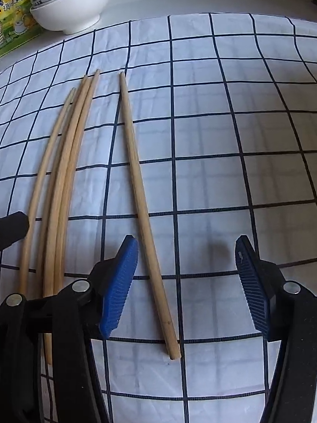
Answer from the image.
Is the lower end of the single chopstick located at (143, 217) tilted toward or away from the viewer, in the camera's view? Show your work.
Ends: lower (176, 359); upper (122, 72)
Axis, upper to lower (right, down, forward): [0.19, 0.91, -0.35]
Result: toward
